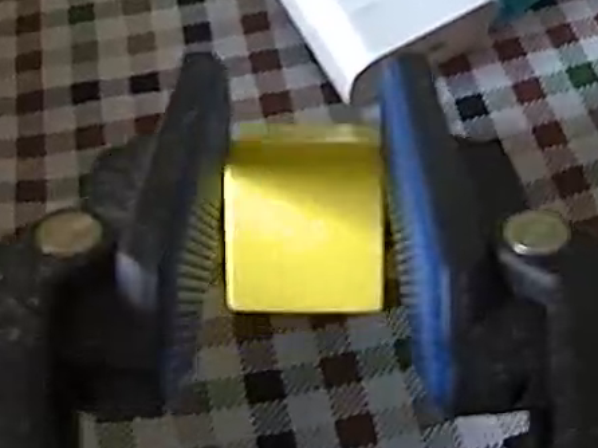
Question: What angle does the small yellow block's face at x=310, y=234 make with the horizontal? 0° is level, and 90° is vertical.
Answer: 38°

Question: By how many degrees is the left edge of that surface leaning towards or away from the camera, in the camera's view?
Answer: 4° away

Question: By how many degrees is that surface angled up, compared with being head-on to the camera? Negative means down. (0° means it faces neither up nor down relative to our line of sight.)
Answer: -13

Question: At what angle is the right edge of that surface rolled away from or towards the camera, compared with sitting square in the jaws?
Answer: 5° towards

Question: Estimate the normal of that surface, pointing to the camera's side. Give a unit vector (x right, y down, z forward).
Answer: (-0.08, 0.21, -0.97)

